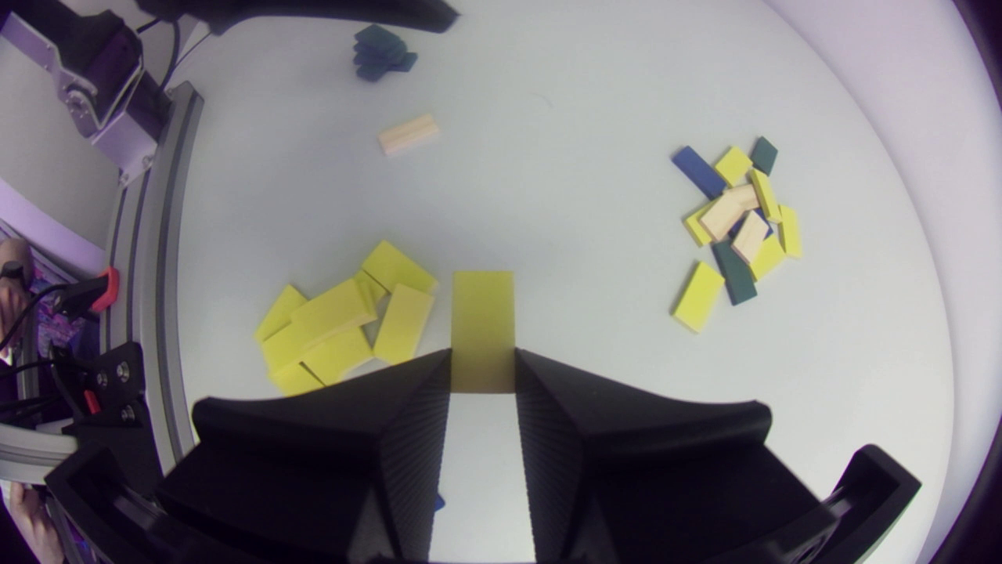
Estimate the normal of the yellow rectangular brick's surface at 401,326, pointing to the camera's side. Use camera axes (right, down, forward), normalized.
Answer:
[0.06, -0.12, -0.99]
